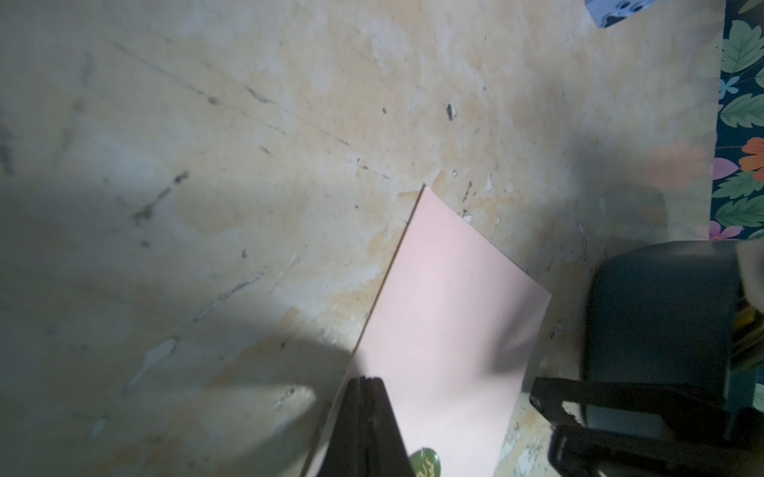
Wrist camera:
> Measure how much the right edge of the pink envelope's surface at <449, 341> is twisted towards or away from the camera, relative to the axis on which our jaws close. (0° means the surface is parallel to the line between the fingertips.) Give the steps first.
Normal (right, down, forward): [0.56, 0.05, -0.83]
Line between the fingertips: [1.00, 0.00, 0.04]
Result: 31 degrees away from the camera
